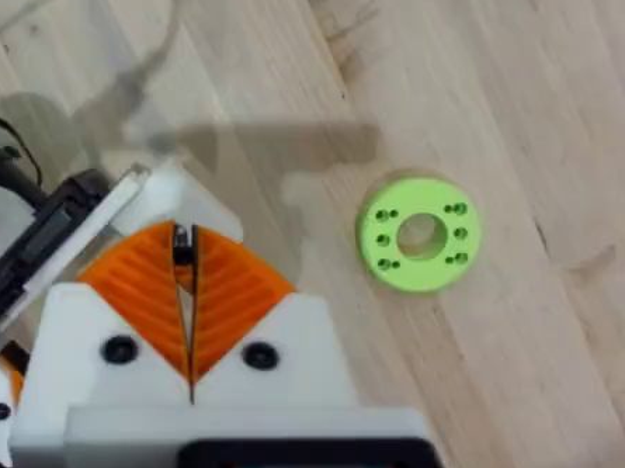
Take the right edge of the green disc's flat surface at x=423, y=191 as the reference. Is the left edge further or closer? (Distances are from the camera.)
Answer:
closer
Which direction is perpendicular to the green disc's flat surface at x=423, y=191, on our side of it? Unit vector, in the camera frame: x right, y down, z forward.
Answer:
[0.18, 0.17, -0.97]
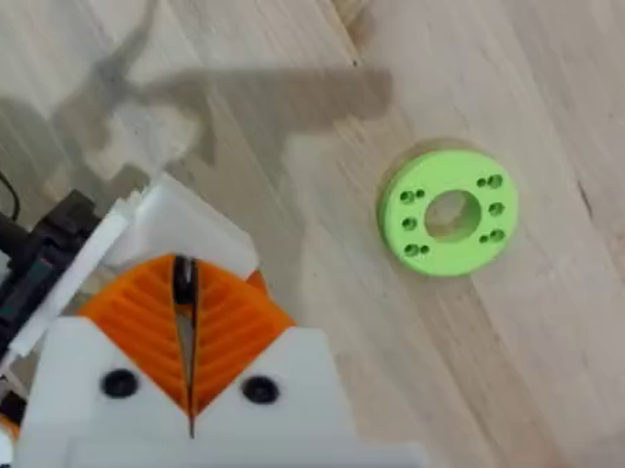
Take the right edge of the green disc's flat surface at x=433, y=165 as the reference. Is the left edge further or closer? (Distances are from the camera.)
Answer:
closer
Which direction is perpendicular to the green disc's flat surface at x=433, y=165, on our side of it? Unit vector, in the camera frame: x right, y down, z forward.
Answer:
[0.18, 0.24, -0.95]
